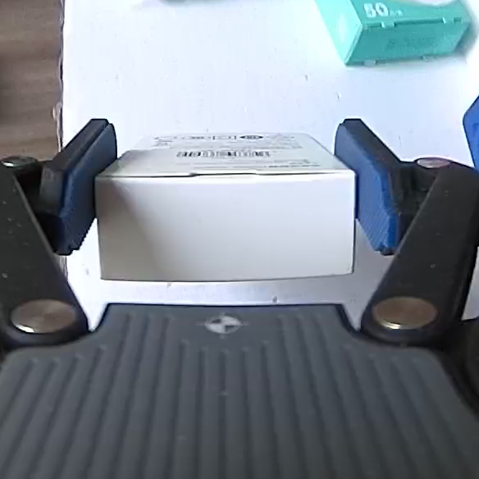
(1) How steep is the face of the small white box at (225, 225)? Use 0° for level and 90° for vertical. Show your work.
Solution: Normal (right, down, forward): (0.00, 0.41, -0.91)
Up: (0.17, -0.42, -0.89)
Result: 50 deg
